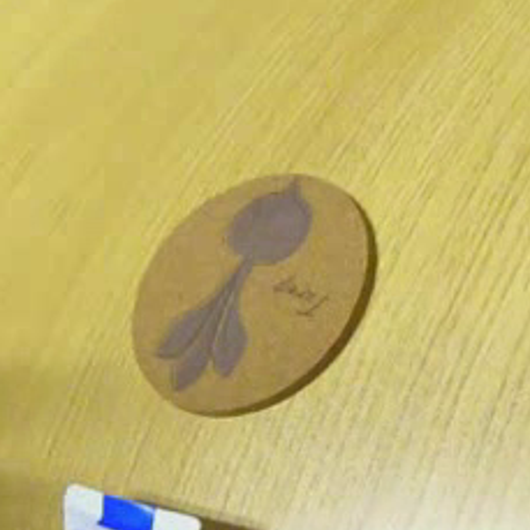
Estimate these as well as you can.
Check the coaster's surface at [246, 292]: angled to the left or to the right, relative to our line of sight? left
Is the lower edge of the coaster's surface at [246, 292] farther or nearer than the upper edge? nearer
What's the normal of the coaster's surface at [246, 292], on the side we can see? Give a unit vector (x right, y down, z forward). [-0.49, -0.45, -0.74]
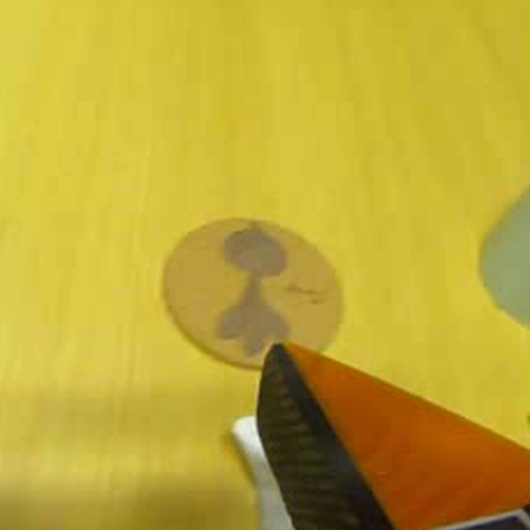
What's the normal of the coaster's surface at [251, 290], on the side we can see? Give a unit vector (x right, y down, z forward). [0.35, -0.53, -0.77]
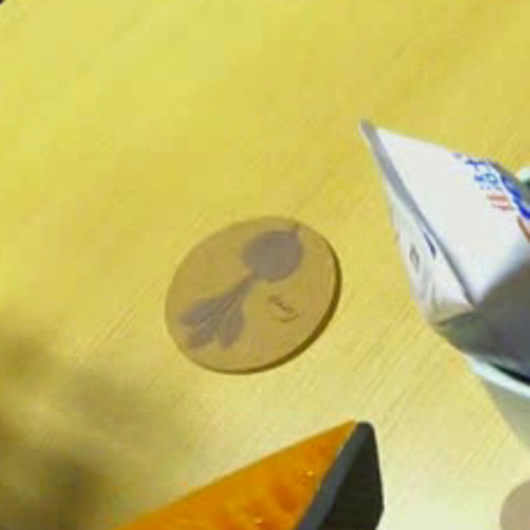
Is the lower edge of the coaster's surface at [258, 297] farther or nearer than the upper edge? nearer
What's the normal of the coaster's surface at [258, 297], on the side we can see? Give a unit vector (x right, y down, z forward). [-0.43, -0.50, -0.75]
